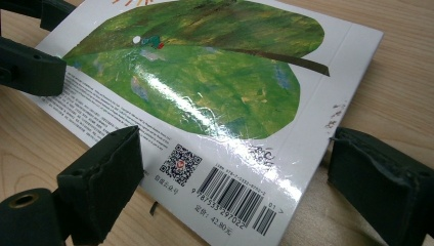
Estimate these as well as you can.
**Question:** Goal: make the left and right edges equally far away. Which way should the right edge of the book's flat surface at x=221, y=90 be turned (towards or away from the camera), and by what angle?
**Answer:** Turn it 10 deg away from the camera.

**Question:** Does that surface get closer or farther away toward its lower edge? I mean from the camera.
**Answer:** Closer.

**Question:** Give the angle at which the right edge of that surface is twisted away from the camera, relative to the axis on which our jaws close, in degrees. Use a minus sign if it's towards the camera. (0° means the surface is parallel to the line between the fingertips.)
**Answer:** -10

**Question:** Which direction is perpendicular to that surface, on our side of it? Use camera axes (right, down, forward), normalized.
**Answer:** [-0.16, -0.41, -0.90]

